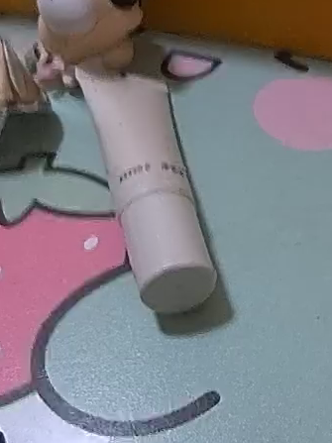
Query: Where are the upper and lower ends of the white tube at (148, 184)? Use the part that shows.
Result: (117, 55) and (183, 311)
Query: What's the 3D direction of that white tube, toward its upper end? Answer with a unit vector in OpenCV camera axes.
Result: (-0.20, -0.70, 0.68)
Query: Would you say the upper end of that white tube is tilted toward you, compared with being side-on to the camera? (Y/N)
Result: N
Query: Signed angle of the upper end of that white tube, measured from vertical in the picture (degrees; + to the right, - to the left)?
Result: -14
